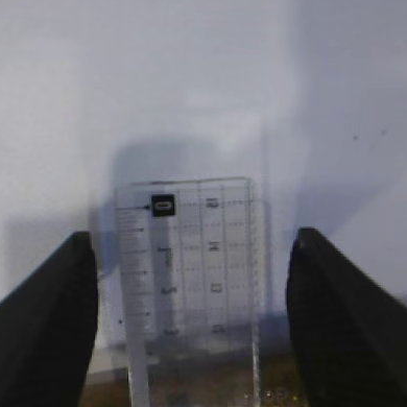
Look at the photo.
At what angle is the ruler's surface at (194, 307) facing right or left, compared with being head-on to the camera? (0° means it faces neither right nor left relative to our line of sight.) right by 8 degrees
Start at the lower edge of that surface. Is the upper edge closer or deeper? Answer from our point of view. closer
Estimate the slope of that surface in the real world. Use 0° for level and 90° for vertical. 4 degrees
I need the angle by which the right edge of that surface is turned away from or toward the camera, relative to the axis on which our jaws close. away from the camera by 5 degrees
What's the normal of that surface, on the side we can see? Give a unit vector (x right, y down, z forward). x=0.13, y=0.34, z=-0.93
